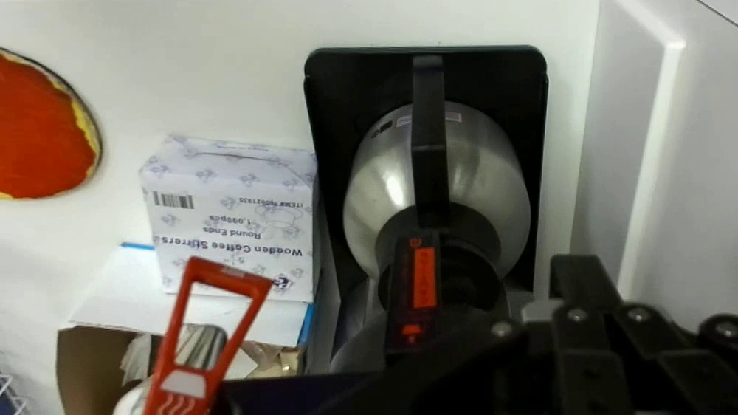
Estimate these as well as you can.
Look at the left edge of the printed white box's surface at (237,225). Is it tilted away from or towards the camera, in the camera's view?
Away.

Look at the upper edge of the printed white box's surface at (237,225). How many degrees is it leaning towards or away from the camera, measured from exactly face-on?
39 degrees towards.

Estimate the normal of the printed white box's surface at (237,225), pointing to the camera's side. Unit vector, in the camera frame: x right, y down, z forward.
[-0.09, 0.58, -0.81]

